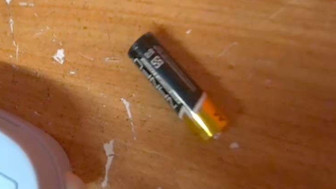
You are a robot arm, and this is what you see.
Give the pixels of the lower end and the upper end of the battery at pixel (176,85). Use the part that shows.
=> (217,134) and (137,40)
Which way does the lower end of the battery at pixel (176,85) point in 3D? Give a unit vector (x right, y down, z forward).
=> x=0.64, y=0.76, z=-0.12
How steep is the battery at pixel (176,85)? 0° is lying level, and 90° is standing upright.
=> 0°.
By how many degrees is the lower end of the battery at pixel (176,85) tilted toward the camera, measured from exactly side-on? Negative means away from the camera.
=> 8
